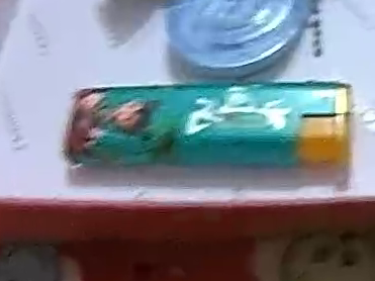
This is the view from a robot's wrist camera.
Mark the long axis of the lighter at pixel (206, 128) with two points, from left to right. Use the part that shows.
(63, 130) and (351, 127)
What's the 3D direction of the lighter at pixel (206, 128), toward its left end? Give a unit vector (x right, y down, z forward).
x=-0.96, y=0.00, z=0.28
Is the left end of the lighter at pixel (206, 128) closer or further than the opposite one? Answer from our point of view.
further
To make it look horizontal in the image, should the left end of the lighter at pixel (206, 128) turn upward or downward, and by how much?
turn it 1° upward
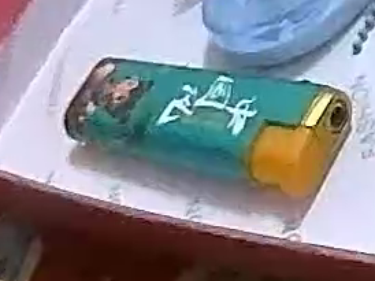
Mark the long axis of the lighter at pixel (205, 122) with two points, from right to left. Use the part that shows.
(346, 152) and (67, 92)
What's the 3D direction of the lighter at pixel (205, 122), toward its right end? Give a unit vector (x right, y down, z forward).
x=0.69, y=0.16, z=-0.71
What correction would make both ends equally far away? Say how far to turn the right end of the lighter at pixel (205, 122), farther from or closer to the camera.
turn it 46° farther from the camera
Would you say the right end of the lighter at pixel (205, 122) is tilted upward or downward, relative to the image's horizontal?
downward
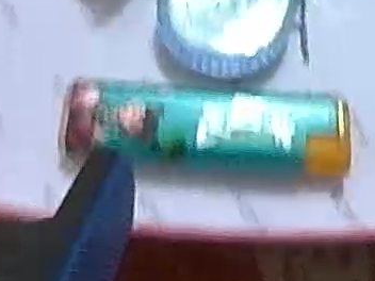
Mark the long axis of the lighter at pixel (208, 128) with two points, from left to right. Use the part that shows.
(65, 112) and (352, 139)
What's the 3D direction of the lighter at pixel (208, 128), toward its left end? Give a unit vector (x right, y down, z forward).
x=-0.99, y=-0.09, z=0.04
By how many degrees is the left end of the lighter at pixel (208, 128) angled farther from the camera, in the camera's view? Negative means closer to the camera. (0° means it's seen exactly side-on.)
1
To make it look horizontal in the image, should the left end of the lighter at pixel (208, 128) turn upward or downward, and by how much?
turn it 5° downward
